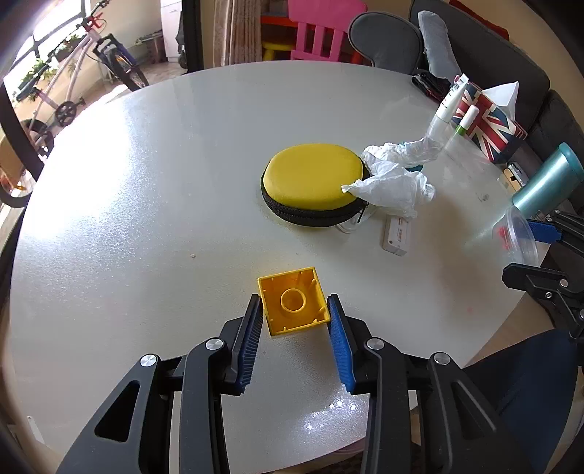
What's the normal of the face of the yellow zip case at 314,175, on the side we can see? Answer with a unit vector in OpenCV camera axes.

[-0.11, -0.51, -0.85]

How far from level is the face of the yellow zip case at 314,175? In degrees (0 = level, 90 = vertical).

12°.

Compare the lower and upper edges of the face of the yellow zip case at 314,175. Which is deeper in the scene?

Upper.

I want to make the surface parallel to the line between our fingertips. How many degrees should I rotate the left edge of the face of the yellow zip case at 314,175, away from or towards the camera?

Turn it towards the camera by 6°.

